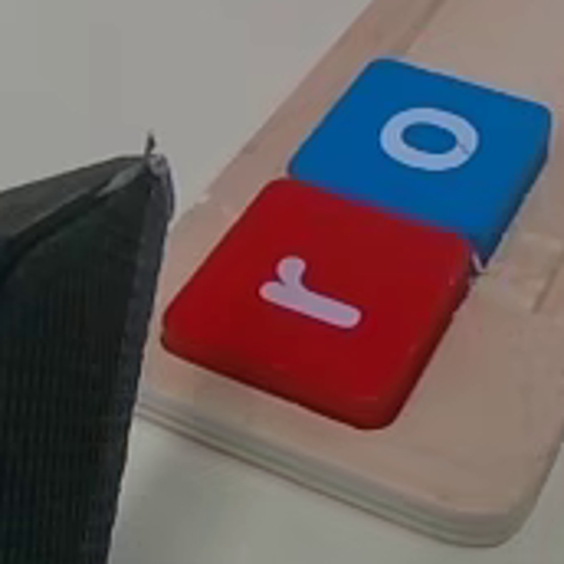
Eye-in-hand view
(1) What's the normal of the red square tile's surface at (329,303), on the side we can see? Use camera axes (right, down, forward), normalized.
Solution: (-0.07, -0.65, -0.76)
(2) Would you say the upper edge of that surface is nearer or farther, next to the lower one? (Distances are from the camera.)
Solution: farther
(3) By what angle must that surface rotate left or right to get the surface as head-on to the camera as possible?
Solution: turn it right by 3 degrees
